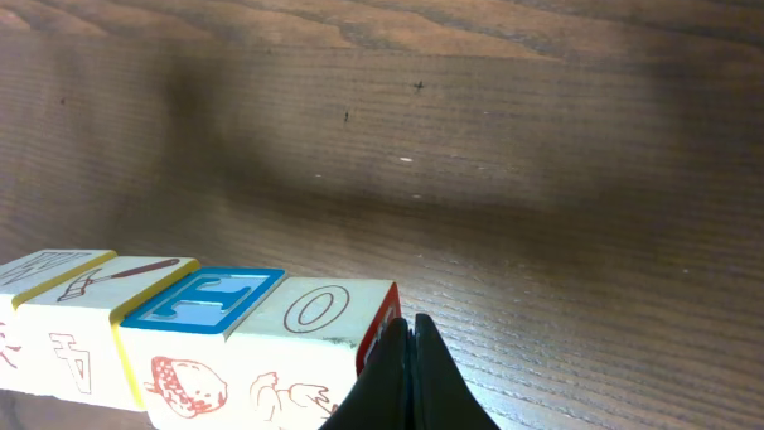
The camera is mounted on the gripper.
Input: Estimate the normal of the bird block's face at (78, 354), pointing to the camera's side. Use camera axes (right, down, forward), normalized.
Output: x=-0.35, y=0.26, z=-0.90
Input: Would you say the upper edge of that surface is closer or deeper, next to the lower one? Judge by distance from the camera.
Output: Closer
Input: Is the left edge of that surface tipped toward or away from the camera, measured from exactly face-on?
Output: Away
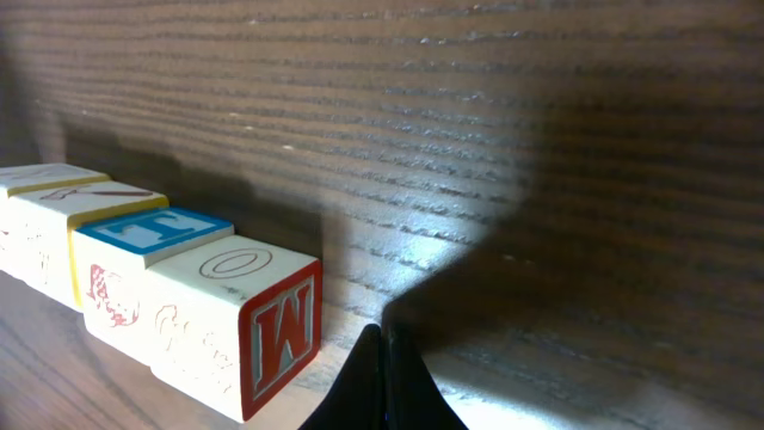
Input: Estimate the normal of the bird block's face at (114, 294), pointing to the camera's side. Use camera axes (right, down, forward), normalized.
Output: x=-0.42, y=0.16, z=-0.89
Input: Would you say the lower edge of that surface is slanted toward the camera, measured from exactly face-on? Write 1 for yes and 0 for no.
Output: 0
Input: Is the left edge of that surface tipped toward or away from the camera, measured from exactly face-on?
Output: Away
